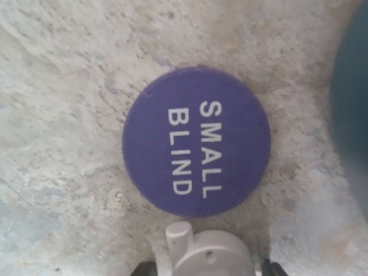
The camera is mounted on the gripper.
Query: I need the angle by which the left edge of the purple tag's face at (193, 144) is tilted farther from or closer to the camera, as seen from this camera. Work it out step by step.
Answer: Normal (right, down, forward): (-0.04, 0.30, -0.95)
Result: 0°
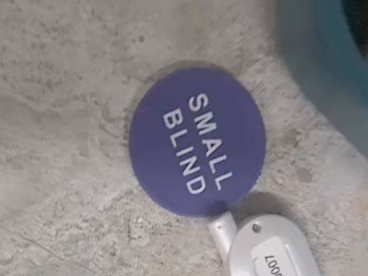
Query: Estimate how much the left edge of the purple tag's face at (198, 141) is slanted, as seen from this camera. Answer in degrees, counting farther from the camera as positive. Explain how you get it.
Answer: Normal (right, down, forward): (0.12, -0.04, -0.99)
Result: -8
